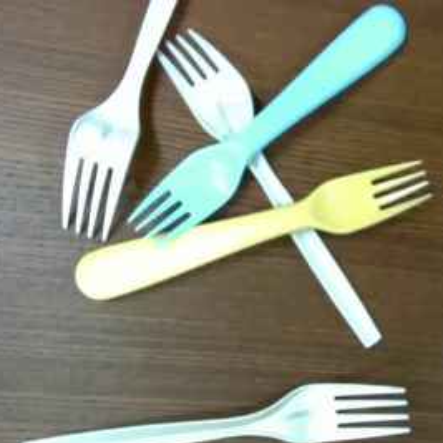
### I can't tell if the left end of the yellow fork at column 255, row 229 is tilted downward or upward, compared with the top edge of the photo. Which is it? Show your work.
Ends: left column 77, row 282; right column 427, row 179
Result: Down.

